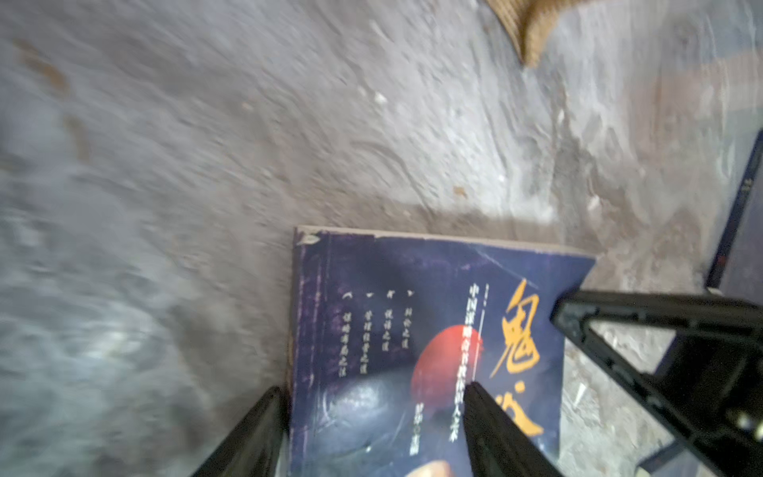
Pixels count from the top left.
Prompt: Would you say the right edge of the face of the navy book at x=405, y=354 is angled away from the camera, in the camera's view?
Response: Yep.

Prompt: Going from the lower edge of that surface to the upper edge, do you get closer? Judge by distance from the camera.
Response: Yep.

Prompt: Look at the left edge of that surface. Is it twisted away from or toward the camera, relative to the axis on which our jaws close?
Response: Toward.

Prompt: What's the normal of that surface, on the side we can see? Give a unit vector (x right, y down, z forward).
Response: x=0.47, y=0.11, z=-0.88

